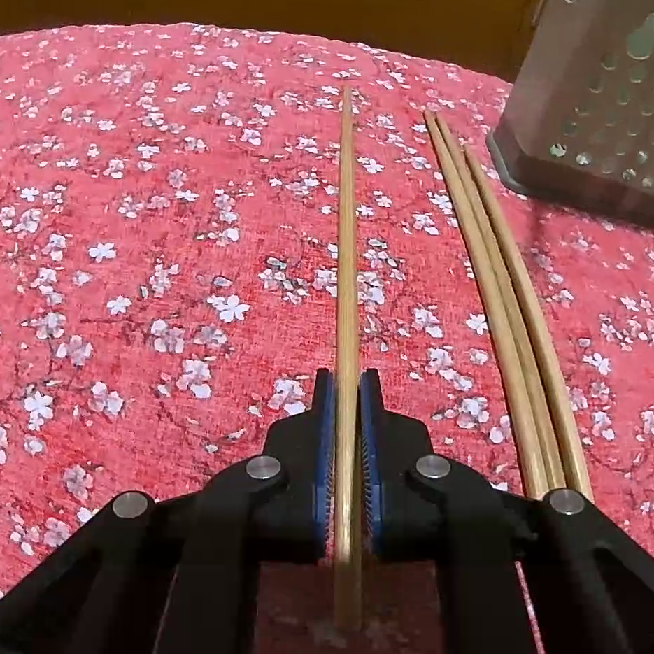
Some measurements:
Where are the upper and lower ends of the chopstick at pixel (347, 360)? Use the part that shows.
(346, 85) and (347, 630)
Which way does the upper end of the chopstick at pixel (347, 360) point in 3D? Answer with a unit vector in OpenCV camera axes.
x=0.03, y=-0.82, z=0.58
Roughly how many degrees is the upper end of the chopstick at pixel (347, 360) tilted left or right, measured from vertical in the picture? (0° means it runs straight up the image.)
0 deg.
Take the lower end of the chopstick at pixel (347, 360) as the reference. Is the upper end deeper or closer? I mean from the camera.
Deeper.
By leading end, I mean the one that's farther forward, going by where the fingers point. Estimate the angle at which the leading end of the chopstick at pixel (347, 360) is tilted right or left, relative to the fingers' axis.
0 deg.
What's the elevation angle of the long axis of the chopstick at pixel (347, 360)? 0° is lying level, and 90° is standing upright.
3 deg.
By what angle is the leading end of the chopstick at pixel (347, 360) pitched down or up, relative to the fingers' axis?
Up by 33 deg.
